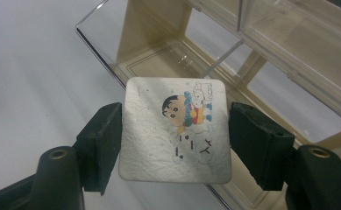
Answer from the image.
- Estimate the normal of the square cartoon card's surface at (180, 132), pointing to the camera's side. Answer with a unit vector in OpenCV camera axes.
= [0.04, -0.32, -0.95]
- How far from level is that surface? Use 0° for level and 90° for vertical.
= 16 degrees
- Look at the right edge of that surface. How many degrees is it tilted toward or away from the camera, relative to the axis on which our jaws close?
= Toward the camera by 1 degree
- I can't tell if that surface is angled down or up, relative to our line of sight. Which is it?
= Up
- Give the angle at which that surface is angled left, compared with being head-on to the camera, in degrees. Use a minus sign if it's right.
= -5
